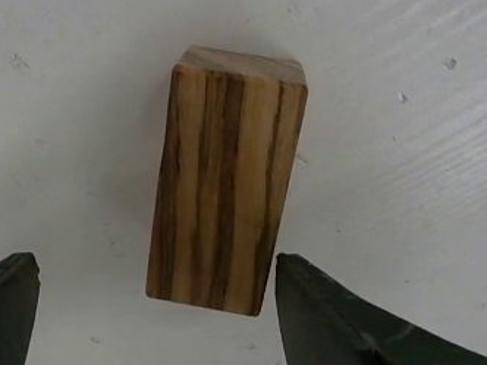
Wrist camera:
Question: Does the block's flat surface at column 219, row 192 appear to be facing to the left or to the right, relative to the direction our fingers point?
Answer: left

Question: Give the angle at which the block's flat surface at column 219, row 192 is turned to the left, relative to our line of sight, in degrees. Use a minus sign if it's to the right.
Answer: 5

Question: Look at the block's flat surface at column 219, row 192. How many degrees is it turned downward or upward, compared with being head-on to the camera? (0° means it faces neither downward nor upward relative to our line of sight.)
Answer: down by 23°

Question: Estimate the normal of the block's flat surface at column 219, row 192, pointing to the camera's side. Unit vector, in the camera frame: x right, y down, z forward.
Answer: (-0.04, 0.37, -0.93)

